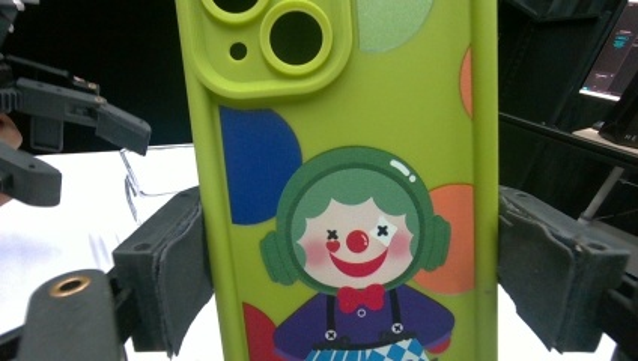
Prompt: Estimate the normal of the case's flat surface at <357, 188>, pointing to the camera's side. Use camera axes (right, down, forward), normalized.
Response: x=-0.02, y=0.18, z=-0.98

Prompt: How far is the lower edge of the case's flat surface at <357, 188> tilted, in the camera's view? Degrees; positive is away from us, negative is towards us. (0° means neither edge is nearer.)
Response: 12

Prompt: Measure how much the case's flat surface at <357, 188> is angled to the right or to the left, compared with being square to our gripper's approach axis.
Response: 1 degree left

